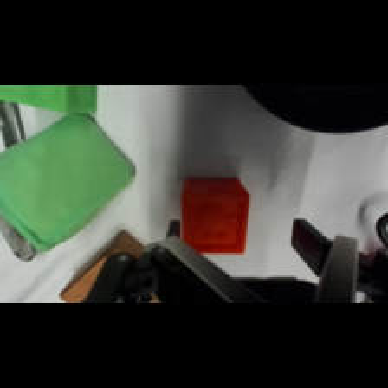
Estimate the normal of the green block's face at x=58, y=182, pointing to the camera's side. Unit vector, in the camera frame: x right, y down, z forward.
[0.43, -0.18, -0.89]
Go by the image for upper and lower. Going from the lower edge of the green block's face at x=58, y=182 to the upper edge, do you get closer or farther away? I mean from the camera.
farther away
